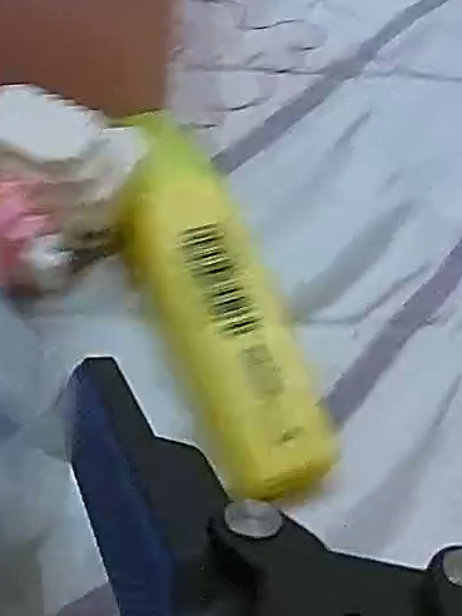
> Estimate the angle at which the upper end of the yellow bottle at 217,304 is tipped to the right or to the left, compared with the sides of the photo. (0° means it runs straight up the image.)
22 degrees to the left.
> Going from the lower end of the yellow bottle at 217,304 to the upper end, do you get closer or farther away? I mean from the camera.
Farther away.
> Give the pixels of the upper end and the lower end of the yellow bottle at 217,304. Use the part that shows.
136,117 and 285,494
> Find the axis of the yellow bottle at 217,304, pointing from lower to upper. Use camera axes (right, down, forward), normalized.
x=-0.35, y=-0.81, z=0.47
